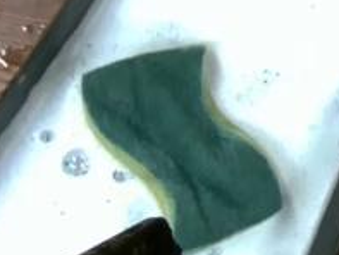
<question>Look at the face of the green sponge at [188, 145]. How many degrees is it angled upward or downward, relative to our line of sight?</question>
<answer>3° up</answer>
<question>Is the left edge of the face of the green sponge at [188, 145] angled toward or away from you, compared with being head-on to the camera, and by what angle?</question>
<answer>3° toward</answer>
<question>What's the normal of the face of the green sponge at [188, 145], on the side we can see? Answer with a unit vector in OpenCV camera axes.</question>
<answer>(0.02, -0.07, -1.00)</answer>
